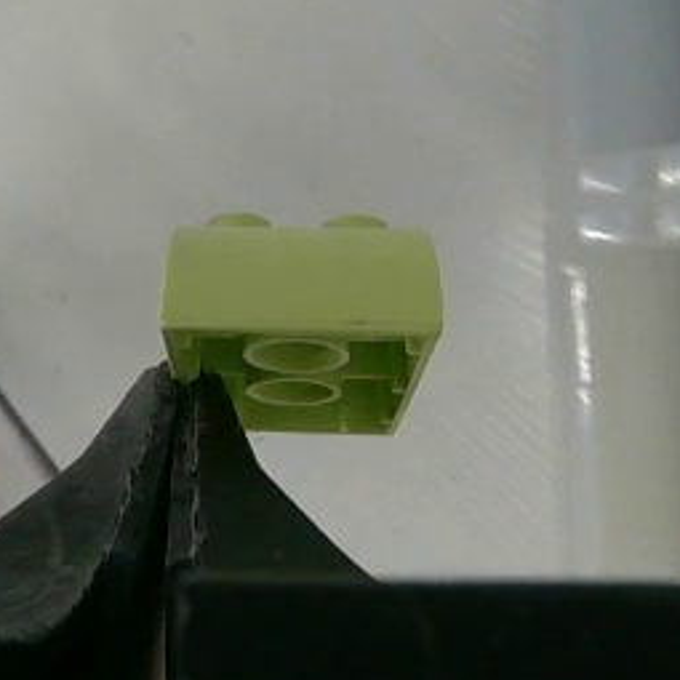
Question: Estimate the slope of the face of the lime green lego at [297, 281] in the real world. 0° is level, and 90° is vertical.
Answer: 53°

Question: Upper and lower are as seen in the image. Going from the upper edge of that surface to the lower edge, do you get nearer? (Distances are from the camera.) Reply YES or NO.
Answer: YES

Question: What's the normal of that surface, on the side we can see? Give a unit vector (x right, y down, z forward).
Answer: [0.02, -0.42, -0.91]

